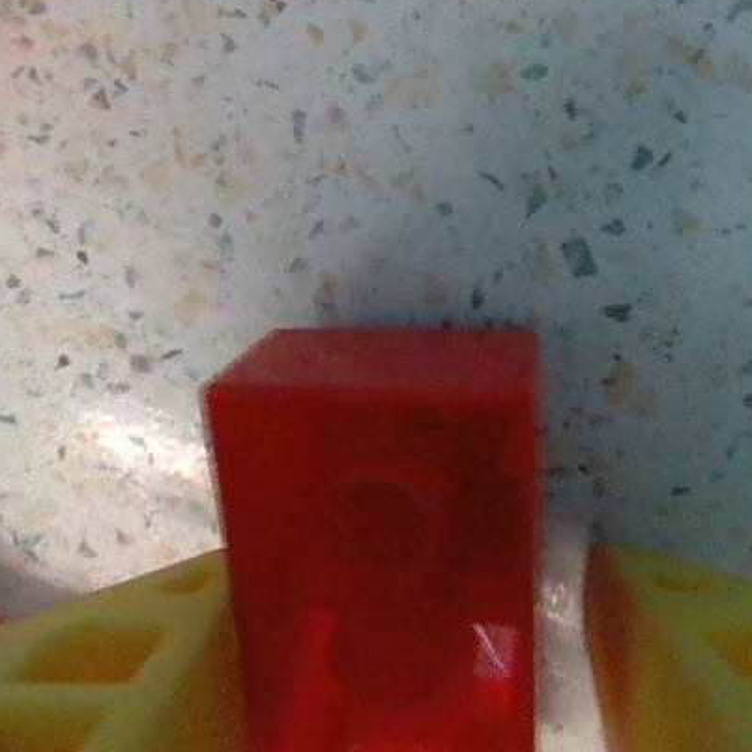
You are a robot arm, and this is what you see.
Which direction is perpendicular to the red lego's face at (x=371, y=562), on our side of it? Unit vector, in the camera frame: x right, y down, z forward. [-0.17, 0.33, -0.93]
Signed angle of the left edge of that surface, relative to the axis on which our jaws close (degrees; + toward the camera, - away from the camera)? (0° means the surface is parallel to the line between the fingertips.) -7
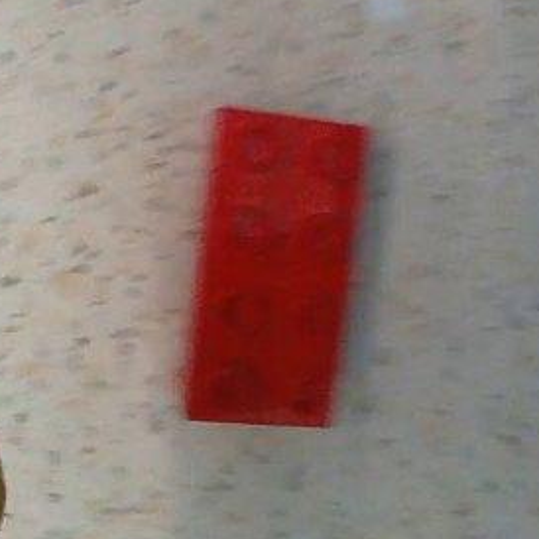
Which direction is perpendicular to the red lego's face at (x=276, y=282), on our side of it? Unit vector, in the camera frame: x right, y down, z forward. [0.21, 0.15, -0.97]
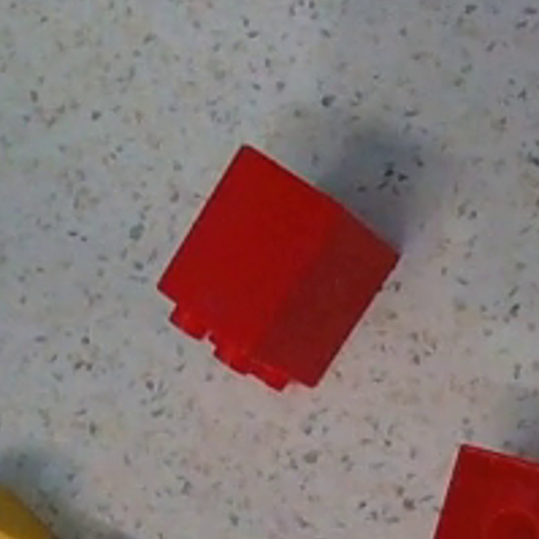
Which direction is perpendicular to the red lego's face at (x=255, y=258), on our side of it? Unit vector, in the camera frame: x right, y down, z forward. [-0.47, -0.31, -0.83]
